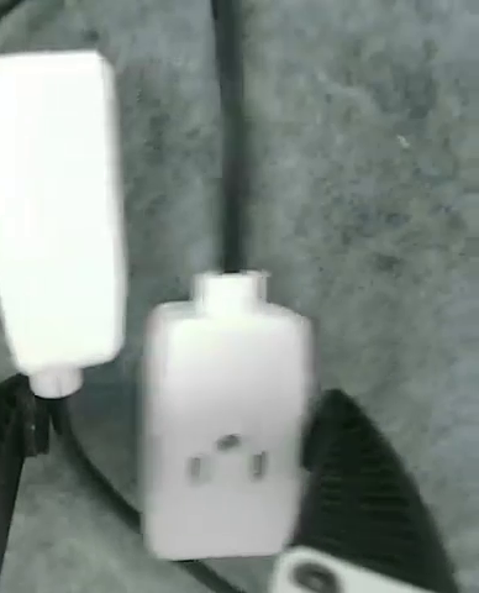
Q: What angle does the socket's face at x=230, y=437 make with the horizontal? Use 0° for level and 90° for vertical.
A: 1°
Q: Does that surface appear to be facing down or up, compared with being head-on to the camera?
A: down
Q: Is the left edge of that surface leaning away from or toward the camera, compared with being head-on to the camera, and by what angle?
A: 18° toward the camera
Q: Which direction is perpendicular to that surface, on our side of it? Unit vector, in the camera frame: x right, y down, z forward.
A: x=0.31, y=0.20, z=-0.93
